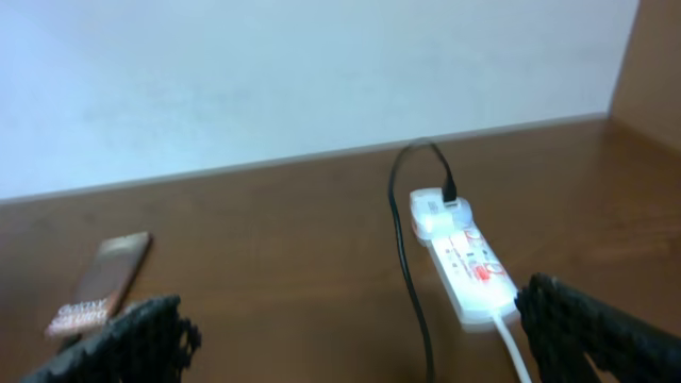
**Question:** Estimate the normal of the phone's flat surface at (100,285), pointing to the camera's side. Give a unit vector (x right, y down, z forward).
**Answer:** x=-0.13, y=-0.81, z=-0.57

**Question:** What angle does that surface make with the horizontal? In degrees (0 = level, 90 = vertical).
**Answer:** 1°

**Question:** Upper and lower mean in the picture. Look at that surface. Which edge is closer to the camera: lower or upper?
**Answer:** lower

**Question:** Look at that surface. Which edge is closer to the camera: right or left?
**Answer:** right

